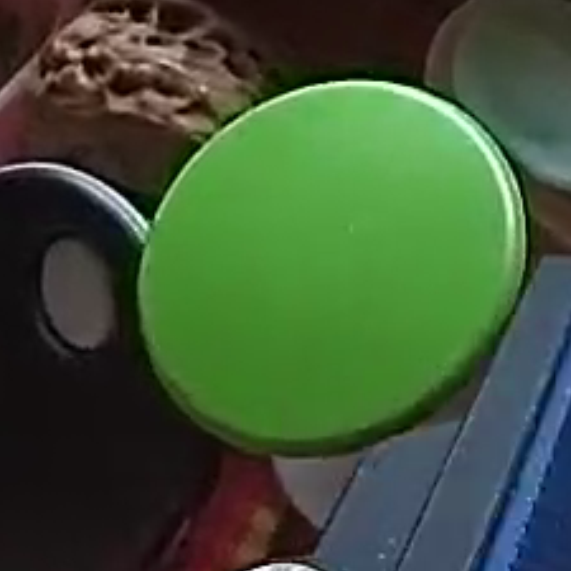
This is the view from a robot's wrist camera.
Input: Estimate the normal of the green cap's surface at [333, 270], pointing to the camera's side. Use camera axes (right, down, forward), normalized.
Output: [-0.37, -0.44, -0.82]
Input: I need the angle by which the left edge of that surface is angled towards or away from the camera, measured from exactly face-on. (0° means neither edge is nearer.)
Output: 23 deg away from the camera
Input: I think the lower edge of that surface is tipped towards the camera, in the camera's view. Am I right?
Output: Yes
